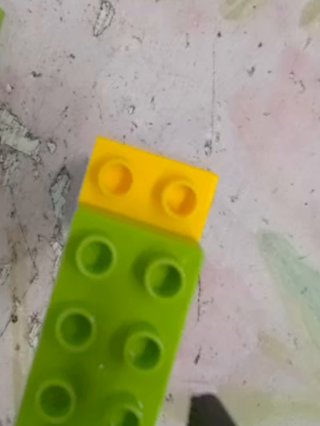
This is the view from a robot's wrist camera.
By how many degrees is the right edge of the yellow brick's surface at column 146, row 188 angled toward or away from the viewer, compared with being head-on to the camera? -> 6° away.
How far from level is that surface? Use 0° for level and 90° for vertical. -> 12°.
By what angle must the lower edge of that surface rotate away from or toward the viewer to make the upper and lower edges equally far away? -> Turn it 3° away from the viewer.
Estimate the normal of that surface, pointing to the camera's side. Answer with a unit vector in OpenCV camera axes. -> x=0.12, y=-0.02, z=-0.99
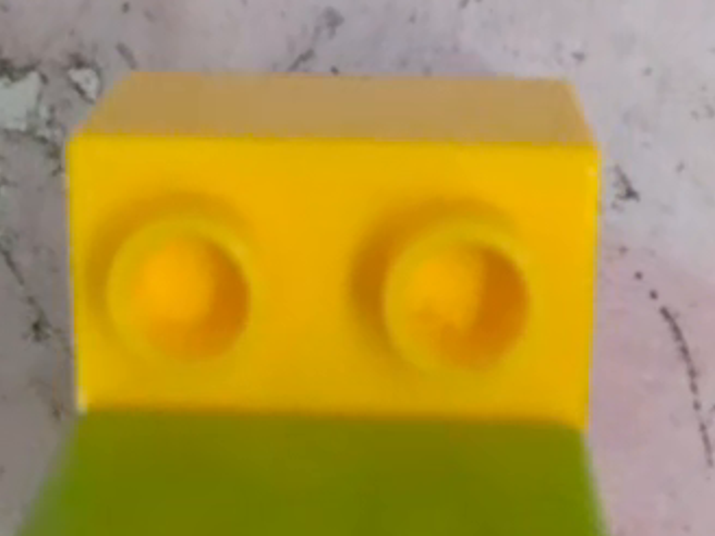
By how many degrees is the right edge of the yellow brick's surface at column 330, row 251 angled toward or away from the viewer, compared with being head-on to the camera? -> 6° toward.
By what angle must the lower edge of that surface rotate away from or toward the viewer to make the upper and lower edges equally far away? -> Turn it 6° toward the viewer.
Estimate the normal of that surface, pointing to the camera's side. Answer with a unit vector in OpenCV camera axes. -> x=-0.08, y=0.11, z=-0.99
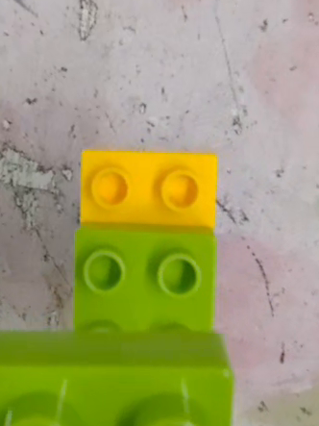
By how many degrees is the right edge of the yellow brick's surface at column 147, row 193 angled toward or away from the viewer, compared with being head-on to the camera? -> 3° toward.
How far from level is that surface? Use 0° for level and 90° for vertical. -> 13°.
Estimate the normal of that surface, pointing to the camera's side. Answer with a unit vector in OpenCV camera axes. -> x=-0.04, y=-0.06, z=-1.00
